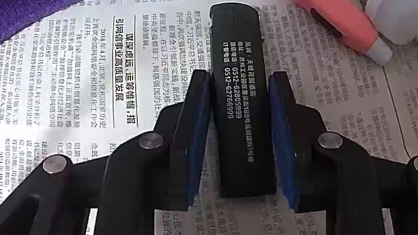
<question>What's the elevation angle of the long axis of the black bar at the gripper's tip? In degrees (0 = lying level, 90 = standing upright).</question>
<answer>6°</answer>
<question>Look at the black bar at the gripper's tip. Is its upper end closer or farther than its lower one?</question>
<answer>farther</answer>
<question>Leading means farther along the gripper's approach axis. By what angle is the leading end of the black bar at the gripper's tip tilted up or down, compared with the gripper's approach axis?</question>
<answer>up by 40°</answer>
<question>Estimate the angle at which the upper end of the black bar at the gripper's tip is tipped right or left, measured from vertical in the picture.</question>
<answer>left by 5°</answer>
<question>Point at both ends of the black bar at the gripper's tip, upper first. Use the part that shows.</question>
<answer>(234, 2) and (249, 198)</answer>
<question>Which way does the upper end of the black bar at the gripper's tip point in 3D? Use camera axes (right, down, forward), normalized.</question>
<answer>[-0.03, -0.97, 0.24]</answer>
